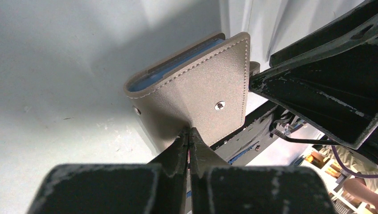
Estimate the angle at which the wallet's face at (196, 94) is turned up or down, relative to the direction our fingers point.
Up by 6°
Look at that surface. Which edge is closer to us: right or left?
The left edge
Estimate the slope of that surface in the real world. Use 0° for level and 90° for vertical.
8°
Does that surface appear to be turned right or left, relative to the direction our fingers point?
Right
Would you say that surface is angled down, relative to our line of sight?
Yes
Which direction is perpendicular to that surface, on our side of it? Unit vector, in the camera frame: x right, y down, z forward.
[0.46, 0.61, -0.64]
